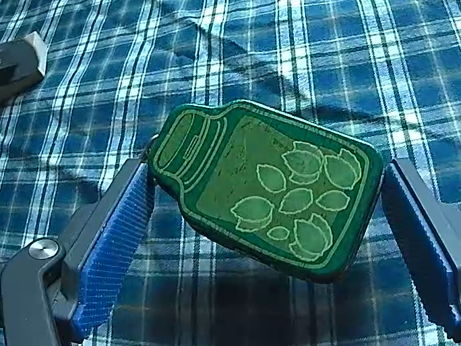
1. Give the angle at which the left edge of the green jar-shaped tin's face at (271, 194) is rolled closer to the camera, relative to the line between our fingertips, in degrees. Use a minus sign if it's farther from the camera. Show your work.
Normal (right, down, forward): x=-0.21, y=-0.35, z=-0.91
Line between the fingertips: x=1.00, y=0.02, z=-0.09
Result: -8
